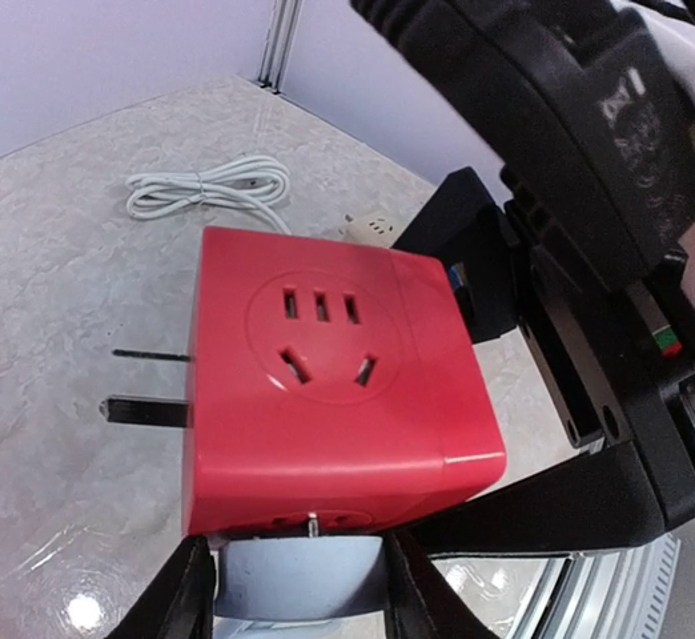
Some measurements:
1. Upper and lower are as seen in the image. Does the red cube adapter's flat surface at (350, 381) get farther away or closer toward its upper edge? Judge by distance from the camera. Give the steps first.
Normal (right, down, forward): [0.33, -0.59, -0.74]
Result: farther away
